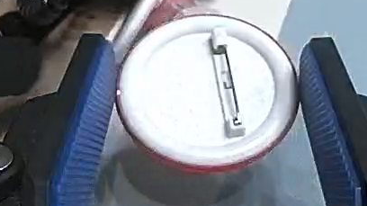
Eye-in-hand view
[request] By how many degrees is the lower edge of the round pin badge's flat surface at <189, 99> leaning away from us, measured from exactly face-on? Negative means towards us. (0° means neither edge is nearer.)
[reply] -22
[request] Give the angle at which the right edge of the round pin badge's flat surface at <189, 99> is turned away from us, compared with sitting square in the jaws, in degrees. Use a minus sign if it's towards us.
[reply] 0
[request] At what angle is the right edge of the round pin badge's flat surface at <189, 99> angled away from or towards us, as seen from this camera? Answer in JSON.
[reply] {"direction": "towards", "degrees": 1}
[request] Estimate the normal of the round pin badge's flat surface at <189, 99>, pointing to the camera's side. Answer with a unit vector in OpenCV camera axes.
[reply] (-0.03, -0.37, -0.93)
